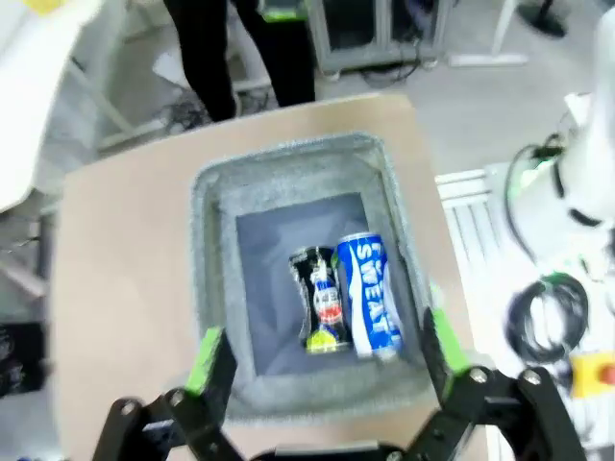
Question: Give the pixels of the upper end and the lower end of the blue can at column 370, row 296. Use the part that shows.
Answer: column 358, row 233 and column 381, row 358

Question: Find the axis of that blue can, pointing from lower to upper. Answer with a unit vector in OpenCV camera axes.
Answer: (-0.14, -0.91, 0.39)

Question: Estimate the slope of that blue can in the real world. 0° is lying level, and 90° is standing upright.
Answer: 3°

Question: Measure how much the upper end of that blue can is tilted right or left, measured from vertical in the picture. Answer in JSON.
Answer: {"direction": "left", "degrees": 11}

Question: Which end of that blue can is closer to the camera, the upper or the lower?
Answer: lower

